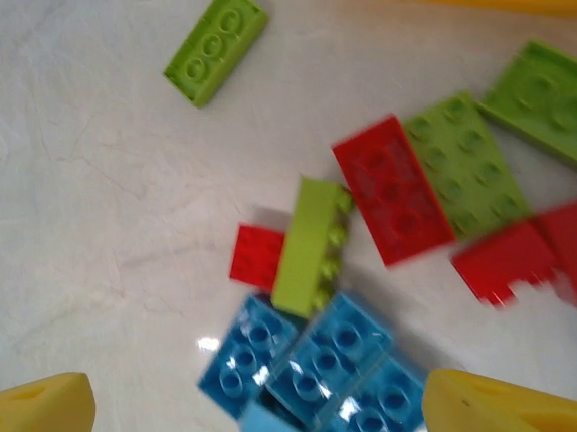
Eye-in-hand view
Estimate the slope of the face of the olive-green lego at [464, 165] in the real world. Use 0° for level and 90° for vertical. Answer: 2°
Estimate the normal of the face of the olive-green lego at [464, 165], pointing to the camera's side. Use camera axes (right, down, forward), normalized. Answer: [-0.30, -0.07, -0.95]
